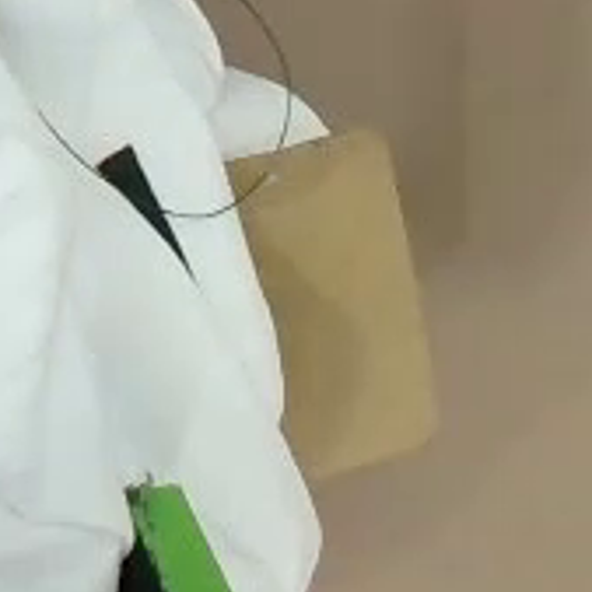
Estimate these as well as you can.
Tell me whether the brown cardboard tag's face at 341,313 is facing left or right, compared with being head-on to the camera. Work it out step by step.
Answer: Normal (right, down, forward): x=0.25, y=0.63, z=-0.73
Result: right
